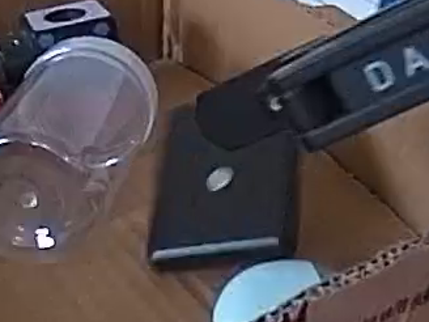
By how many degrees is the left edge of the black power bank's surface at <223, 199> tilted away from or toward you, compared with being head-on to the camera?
away from me by 7°
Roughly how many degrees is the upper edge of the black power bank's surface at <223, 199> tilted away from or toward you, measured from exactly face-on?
away from me by 51°
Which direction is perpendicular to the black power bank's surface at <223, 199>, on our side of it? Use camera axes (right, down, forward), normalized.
x=-0.08, y=-0.80, z=-0.59
